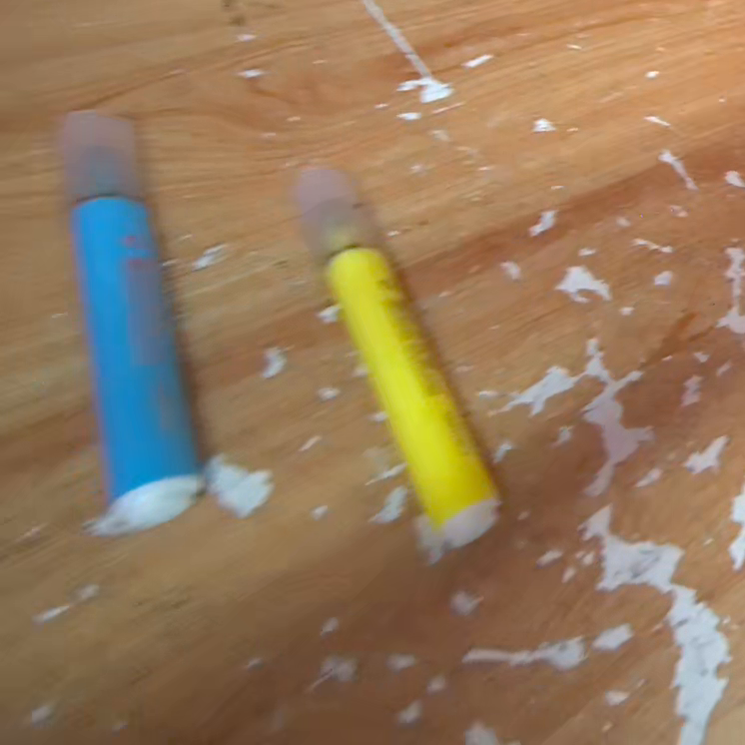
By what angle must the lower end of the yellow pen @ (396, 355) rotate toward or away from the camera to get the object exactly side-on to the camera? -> Turn it 31° away from the camera
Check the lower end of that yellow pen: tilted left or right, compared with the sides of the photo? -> Right
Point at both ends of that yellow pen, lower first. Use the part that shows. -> (477, 537) and (313, 167)
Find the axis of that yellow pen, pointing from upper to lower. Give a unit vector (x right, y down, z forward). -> x=0.35, y=0.80, z=-0.49
